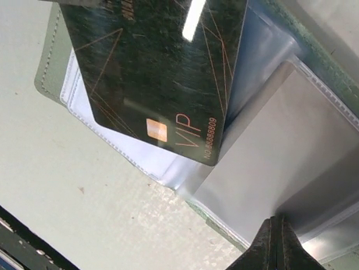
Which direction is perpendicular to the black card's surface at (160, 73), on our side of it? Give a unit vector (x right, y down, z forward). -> x=-0.31, y=0.66, z=-0.69
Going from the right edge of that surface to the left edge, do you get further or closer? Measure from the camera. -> further
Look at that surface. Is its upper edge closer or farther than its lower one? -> closer
